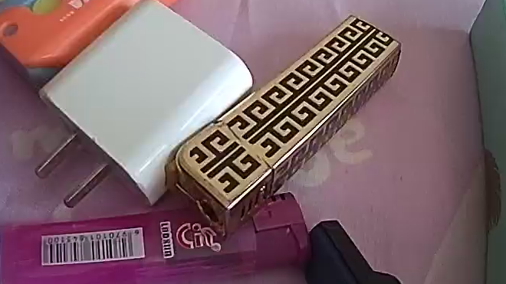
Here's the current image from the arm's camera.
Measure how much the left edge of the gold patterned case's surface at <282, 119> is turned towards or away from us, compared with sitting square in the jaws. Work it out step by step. Normal (right, down, forward): [0.09, -0.59, -0.80]
Line between the fingertips: [0.97, -0.01, 0.22]
Result: Away from us by 5 deg.
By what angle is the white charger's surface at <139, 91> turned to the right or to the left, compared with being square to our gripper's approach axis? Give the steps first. Normal (right, down, forward): [0.10, -0.36, -0.93]
Fingers: [-0.21, -0.34, 0.91]
Result: To the left by 8 deg.
